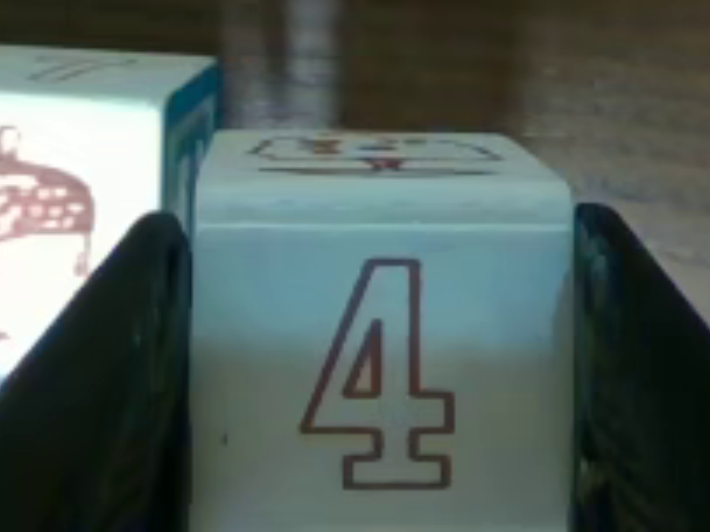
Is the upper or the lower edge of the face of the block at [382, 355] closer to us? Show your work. Normal (right, down, forward): [0.03, 0.24, -0.97]
Result: the upper edge
